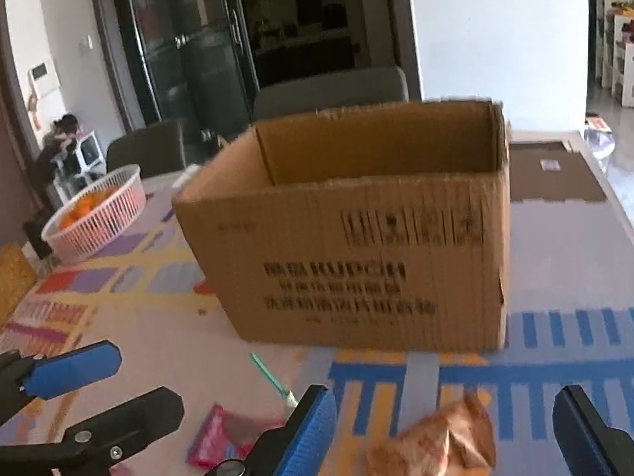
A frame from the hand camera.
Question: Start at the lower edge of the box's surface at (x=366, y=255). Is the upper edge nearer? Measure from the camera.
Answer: yes

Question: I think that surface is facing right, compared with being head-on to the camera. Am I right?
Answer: no

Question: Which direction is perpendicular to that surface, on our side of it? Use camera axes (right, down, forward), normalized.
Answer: (-0.33, 0.61, -0.72)

